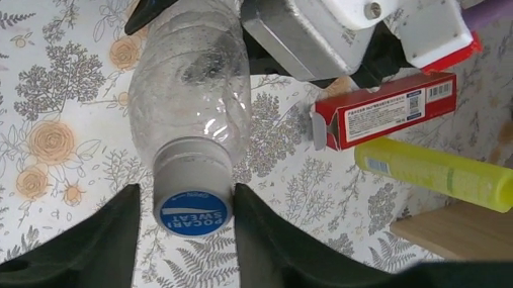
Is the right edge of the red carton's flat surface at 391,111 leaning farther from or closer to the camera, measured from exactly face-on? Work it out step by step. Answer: Normal (right, down, forward): [0.50, 0.20, -0.84]
Result: farther from the camera
